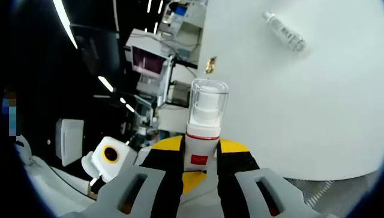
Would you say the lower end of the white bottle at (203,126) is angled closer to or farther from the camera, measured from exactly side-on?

farther

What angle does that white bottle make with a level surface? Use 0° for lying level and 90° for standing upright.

10 degrees

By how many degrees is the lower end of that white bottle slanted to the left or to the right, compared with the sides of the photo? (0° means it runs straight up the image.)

10 degrees left

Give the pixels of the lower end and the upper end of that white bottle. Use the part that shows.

(195,172) and (211,79)

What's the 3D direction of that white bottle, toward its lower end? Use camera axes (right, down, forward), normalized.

x=-0.11, y=0.92, z=0.37

